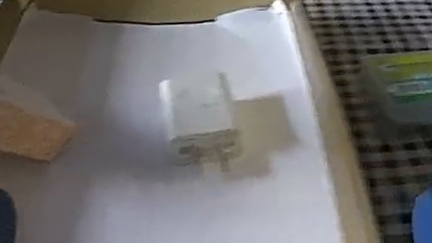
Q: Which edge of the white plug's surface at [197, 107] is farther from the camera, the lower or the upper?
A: Upper.
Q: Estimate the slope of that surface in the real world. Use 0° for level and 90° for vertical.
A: 6°.
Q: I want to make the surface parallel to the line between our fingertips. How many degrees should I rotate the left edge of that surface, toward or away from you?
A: Turn it toward me by 3°.
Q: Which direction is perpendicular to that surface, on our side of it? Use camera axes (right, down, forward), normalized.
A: (-0.03, -0.70, -0.71)
